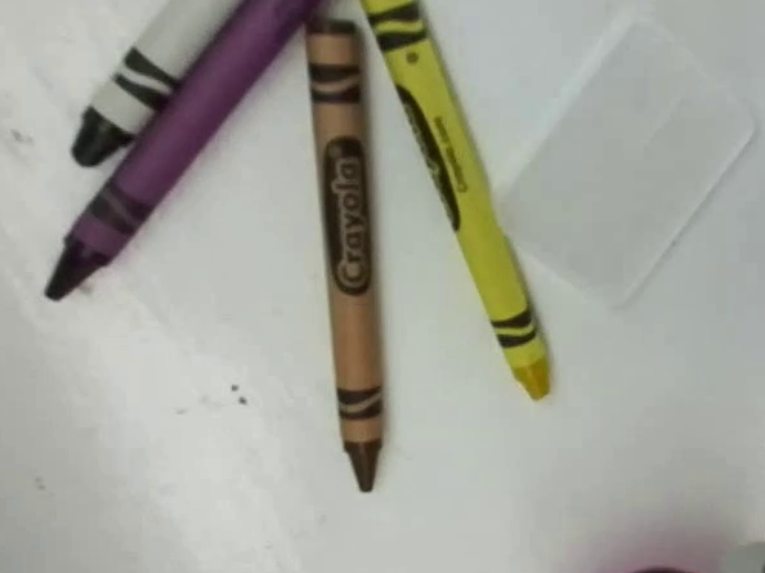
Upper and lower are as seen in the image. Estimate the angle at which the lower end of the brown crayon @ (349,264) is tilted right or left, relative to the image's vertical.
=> 5° right
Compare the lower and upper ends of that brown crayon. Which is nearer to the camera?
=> Upper
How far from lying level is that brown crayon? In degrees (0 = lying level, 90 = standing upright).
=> 0°
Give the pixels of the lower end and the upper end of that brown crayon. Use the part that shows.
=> (367,491) and (330,19)
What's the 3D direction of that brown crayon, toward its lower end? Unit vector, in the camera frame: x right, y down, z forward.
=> (0.04, 0.96, 0.26)
